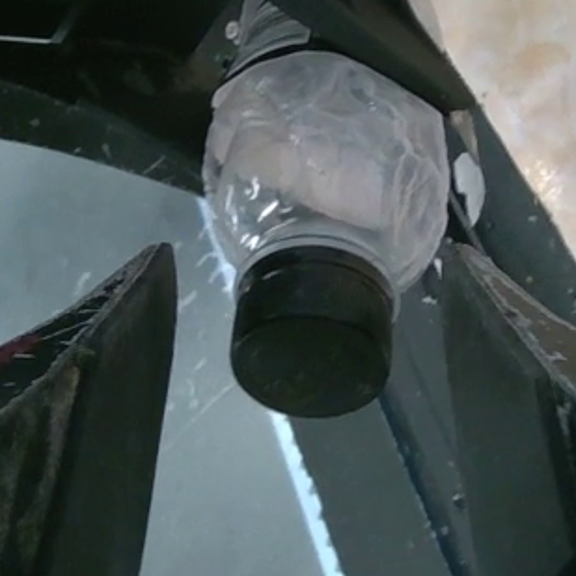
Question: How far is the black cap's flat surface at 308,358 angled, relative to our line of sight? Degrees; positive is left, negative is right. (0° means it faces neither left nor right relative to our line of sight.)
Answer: 7

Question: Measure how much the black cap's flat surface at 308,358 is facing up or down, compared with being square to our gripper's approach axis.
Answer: 19 deg up

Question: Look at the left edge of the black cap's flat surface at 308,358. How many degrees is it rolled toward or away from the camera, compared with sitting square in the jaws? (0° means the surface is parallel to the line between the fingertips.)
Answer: 4 deg away from the camera

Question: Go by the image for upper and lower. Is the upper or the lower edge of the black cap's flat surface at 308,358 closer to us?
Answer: The upper edge

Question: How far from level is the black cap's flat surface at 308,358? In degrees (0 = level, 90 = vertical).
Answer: 58 deg

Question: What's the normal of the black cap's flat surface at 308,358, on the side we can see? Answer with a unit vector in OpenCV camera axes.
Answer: (-0.11, 0.66, -0.75)

